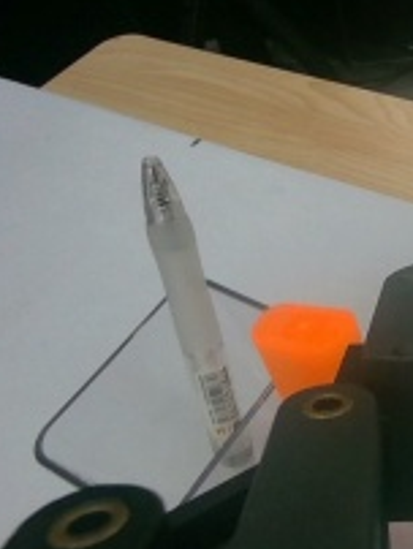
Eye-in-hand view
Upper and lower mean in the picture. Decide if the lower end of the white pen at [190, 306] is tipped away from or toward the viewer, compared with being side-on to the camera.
away
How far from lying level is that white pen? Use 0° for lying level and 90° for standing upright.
66°
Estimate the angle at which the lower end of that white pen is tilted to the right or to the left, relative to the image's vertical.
right by 16°
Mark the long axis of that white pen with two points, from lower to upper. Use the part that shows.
[231, 444] and [147, 158]
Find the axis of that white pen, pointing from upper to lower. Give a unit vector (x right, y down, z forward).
x=0.22, y=0.91, z=0.36
